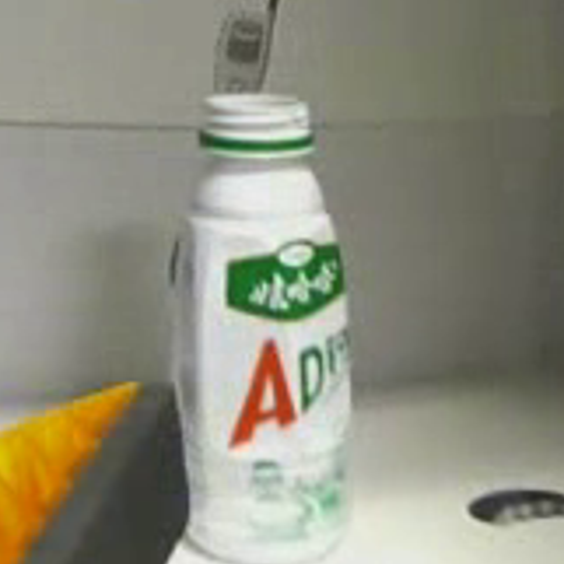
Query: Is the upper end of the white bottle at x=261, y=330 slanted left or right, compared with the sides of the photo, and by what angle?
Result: left by 3°
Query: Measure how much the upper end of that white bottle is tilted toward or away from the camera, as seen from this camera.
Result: toward the camera by 18°
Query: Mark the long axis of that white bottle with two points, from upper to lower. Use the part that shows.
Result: x=254, y=96 and x=276, y=562
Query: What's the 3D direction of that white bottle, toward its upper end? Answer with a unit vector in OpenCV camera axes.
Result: x=-0.02, y=-0.97, z=-0.25
